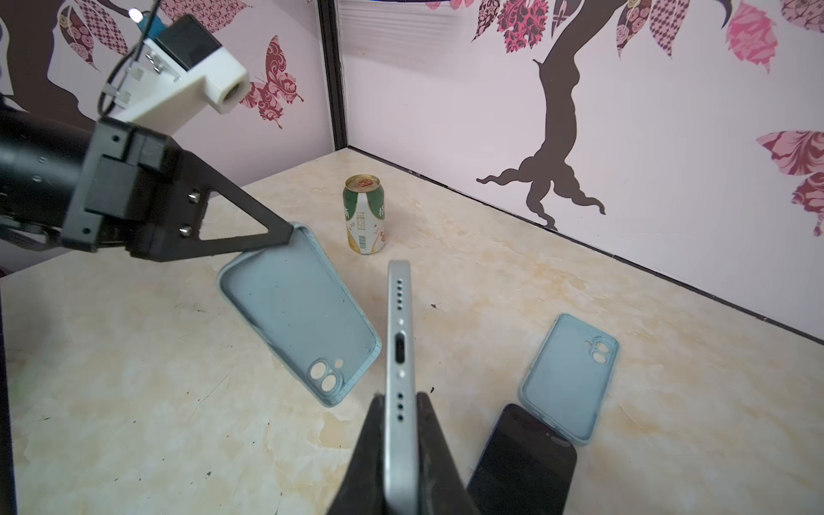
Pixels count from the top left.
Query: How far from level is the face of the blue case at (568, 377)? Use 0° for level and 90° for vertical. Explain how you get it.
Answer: Normal (right, down, forward): x=0.03, y=-0.77, z=-0.63
Up: x=0.04, y=-0.76, z=-0.64
Result: 1 deg.
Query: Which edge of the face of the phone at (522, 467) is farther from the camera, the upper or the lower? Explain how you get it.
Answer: Normal (right, down, forward): x=0.01, y=-0.77, z=-0.63
Result: Upper.
